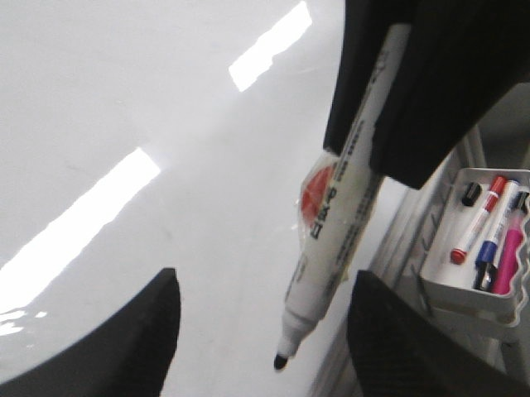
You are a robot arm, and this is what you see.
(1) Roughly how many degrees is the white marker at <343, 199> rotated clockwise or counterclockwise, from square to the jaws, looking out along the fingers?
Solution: 15 deg clockwise.
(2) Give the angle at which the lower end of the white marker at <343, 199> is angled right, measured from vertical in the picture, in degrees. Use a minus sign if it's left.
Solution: -18
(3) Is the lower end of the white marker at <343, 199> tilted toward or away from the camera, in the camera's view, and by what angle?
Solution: 7 deg away.
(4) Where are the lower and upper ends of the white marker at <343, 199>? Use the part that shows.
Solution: <286, 373> and <402, 23>
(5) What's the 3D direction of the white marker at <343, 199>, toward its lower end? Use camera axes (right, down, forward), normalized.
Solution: x=-0.29, y=0.94, z=0.16
